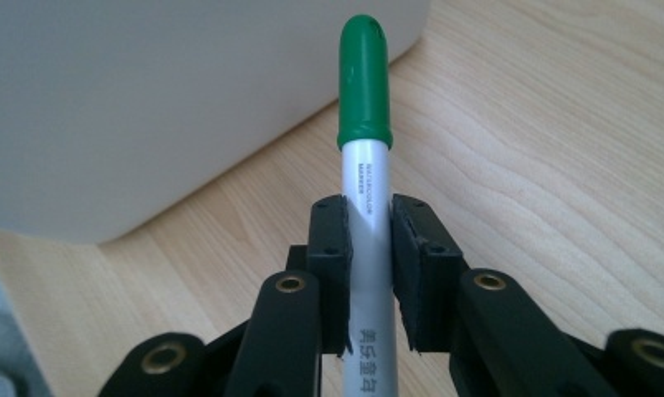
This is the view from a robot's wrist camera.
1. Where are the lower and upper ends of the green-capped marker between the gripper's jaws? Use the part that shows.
371,396 and 364,15
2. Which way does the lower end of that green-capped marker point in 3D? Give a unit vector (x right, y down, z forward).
(-0.01, 0.97, -0.25)
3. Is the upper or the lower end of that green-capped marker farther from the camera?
The upper end.
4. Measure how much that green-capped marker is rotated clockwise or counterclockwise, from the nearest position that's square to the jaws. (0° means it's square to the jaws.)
0 deg.
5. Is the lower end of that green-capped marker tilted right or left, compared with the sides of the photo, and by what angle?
1 deg right.
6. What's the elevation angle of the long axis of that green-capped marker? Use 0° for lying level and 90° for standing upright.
5 deg.
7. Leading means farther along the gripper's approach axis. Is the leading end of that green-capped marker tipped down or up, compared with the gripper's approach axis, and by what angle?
58 deg up.
